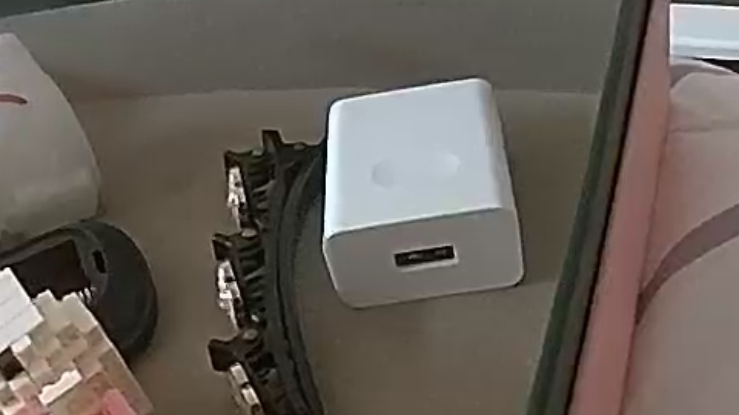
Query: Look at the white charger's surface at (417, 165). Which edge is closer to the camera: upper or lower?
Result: Lower
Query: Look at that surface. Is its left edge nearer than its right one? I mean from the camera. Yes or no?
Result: No
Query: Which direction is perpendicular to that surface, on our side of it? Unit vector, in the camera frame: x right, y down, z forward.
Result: [-0.20, -0.74, -0.64]
